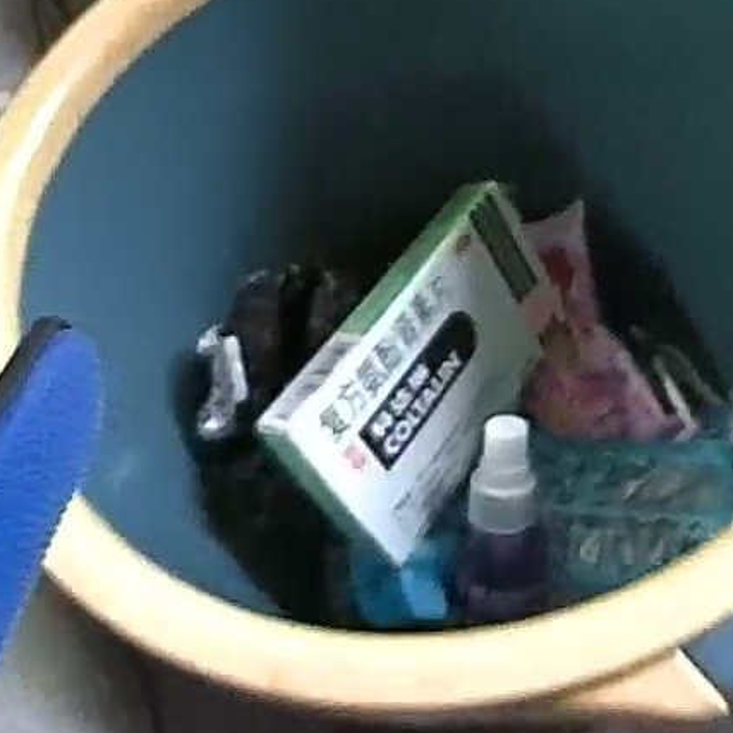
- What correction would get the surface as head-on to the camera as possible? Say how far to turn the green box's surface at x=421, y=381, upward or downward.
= Turn it 6° upward
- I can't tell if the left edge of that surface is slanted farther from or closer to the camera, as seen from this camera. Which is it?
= Closer to the camera
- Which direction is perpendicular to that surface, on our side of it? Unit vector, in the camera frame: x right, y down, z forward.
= (0.67, 0.07, -0.74)
